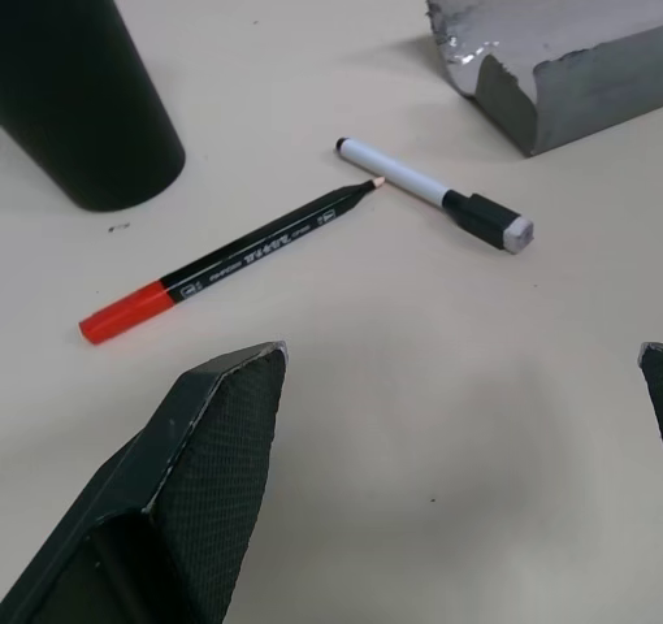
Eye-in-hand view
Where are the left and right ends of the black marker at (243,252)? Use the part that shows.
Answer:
(84,336) and (383,178)
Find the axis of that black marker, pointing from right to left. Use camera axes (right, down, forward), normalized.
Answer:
(-0.85, 0.51, -0.15)
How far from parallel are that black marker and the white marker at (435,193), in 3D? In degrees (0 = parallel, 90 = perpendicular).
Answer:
82 deg.
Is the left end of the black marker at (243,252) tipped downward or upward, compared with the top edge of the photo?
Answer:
Down.
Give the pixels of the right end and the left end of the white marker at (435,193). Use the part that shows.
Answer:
(530,242) and (337,142)
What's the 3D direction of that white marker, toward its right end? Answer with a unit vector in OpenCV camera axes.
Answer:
(0.58, 0.49, -0.65)
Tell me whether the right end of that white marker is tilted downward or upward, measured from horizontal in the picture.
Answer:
Down.
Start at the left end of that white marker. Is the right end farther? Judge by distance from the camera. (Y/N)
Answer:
N
